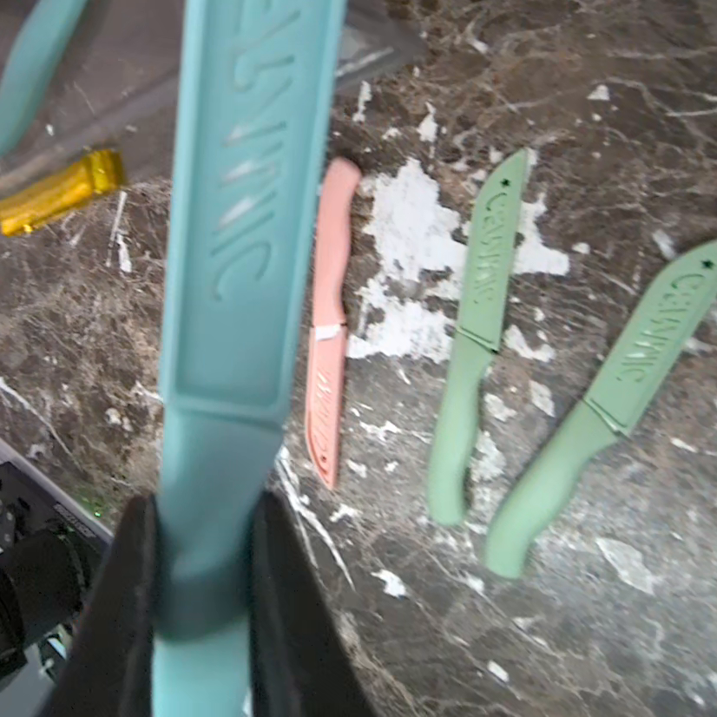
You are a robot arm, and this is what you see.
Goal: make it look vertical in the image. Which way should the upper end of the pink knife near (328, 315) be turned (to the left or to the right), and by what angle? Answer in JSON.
{"turn": "left", "degrees": 3}
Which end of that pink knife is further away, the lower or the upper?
Lower
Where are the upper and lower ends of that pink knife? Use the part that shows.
(338, 158) and (318, 486)
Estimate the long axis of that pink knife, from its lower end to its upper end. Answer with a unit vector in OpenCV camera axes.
[0.10, -0.94, -0.32]
